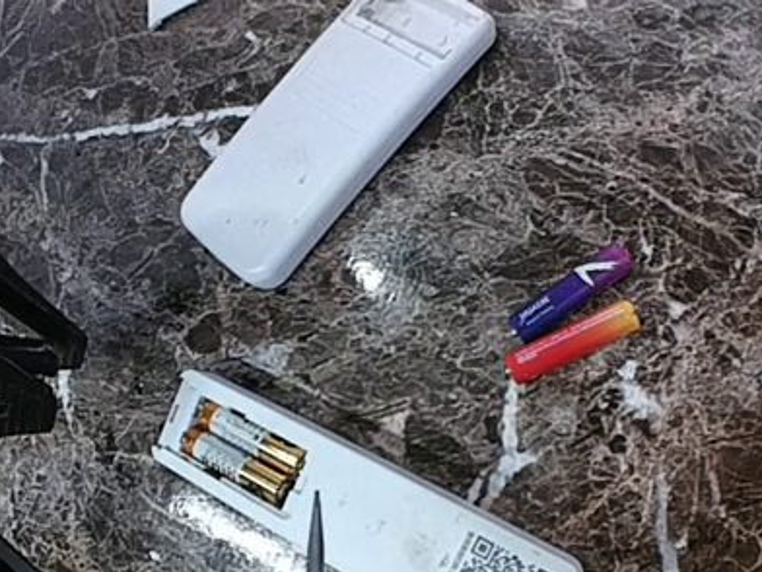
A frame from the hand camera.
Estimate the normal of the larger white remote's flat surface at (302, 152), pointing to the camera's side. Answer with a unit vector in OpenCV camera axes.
[-0.33, -0.28, -0.90]
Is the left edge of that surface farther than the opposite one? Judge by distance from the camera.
Yes.
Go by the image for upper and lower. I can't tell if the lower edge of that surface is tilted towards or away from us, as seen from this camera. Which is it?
Towards.
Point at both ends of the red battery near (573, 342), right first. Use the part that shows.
(636, 312) and (509, 372)
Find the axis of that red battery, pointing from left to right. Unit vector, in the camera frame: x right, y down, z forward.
[0.86, -0.47, -0.18]
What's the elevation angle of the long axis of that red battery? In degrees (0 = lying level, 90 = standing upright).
0 degrees.
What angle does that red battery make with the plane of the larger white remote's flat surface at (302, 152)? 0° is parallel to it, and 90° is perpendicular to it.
0 degrees.
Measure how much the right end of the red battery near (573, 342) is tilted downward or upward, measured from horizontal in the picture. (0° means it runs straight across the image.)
25 degrees up.
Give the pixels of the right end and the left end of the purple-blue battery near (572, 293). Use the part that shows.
(627, 251) and (516, 334)
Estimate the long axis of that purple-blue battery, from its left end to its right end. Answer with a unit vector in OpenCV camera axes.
[0.78, -0.62, -0.10]
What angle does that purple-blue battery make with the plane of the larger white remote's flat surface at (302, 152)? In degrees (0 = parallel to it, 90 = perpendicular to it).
1 degree.
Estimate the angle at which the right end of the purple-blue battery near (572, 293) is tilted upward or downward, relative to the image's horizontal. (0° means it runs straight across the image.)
37 degrees up.
